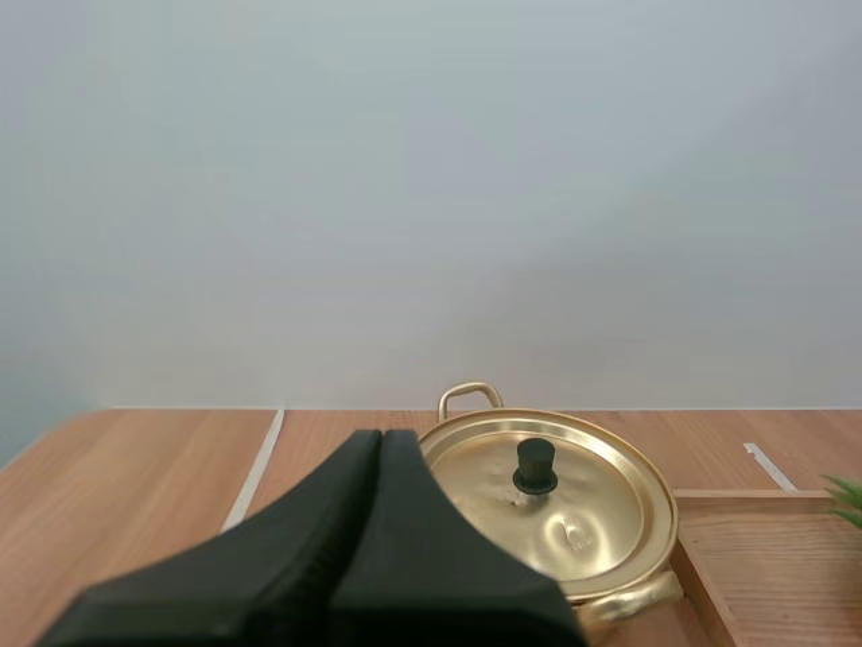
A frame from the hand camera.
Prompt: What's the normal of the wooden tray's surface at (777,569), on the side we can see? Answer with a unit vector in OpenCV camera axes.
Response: [0.00, -0.92, -0.40]

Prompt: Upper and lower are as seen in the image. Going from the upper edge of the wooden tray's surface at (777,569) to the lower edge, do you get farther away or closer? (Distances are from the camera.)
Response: closer

